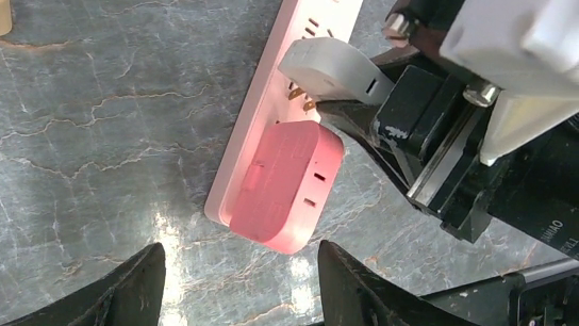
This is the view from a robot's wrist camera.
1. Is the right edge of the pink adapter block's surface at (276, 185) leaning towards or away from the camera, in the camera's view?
Towards
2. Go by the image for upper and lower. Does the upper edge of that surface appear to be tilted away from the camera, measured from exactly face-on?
Yep
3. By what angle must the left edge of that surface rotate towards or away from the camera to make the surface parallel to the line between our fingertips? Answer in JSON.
{"turn": "towards", "degrees": 53}
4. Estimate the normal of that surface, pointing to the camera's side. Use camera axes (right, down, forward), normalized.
[-0.75, -0.41, -0.53]
